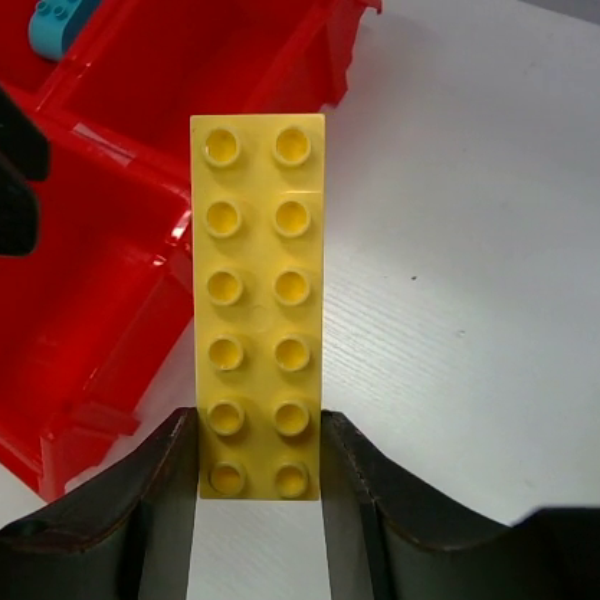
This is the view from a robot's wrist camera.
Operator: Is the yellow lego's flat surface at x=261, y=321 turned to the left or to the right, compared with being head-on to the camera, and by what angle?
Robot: 4 degrees to the left
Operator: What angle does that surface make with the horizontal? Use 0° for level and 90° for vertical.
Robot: 26 degrees
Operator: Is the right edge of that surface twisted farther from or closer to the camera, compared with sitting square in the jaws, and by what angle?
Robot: 3 degrees closer to the camera
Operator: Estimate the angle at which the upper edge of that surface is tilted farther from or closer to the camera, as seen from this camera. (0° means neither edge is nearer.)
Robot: 6 degrees closer to the camera
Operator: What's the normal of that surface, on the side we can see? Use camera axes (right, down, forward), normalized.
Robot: (0.00, 0.06, -1.00)
